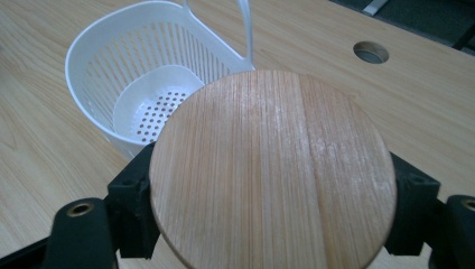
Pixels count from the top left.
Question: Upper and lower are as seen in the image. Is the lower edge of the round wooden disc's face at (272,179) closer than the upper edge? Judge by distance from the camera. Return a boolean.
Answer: True

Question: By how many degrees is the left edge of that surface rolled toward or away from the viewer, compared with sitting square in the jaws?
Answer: 1° away.

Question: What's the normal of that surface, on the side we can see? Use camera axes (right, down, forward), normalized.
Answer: [-0.01, -0.52, -0.86]

